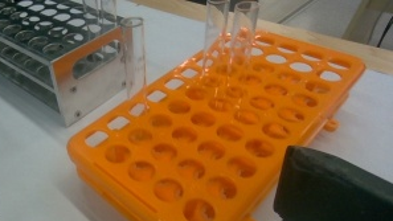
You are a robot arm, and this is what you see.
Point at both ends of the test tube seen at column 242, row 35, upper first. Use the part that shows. column 246, row 1 and column 239, row 66
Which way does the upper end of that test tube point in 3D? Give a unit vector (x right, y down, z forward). x=-0.05, y=-0.68, z=-0.74
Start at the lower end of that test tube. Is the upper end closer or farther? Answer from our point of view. closer
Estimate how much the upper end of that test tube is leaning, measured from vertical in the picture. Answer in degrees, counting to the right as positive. 6
